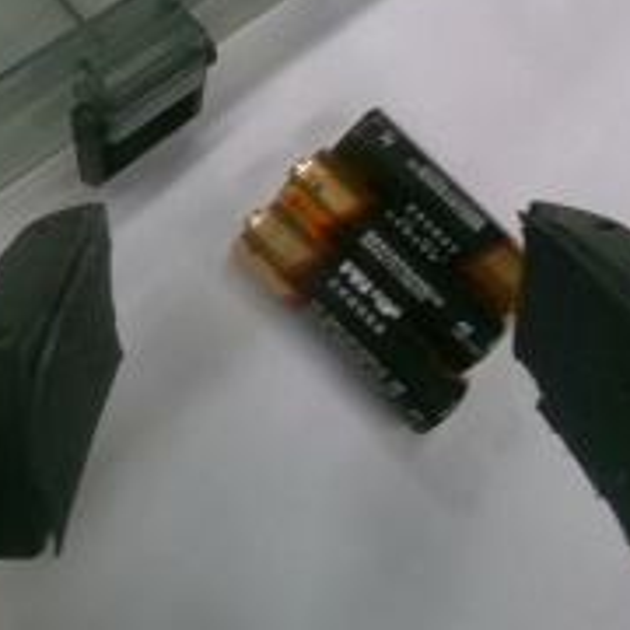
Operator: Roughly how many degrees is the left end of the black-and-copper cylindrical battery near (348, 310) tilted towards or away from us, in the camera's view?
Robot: towards by 5 degrees
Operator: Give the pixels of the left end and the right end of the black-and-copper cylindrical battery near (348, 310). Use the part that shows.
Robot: (252, 216) and (450, 410)
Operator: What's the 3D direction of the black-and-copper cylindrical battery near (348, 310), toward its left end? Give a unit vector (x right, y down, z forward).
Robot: (-0.71, -0.70, -0.06)
